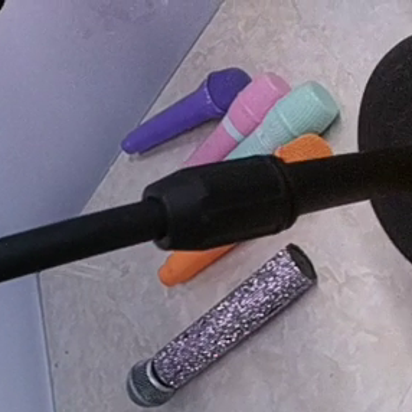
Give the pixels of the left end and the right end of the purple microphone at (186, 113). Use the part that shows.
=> (124, 151) and (249, 76)
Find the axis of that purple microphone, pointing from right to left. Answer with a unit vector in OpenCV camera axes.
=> (-0.58, 0.18, 0.80)
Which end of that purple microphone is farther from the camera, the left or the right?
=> left
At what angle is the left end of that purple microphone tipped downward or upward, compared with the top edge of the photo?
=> down by 31 degrees
